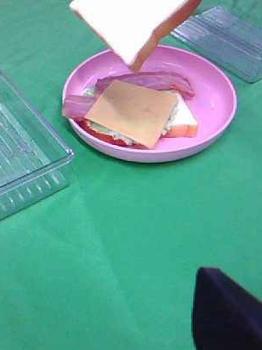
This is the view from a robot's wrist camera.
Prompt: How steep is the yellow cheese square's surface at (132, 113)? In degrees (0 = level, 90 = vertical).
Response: 14°

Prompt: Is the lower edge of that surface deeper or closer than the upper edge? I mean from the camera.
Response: Closer

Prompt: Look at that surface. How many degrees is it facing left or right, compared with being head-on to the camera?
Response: 9° right

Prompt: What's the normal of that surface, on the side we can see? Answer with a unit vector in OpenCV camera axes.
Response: (0.12, -0.48, -0.87)

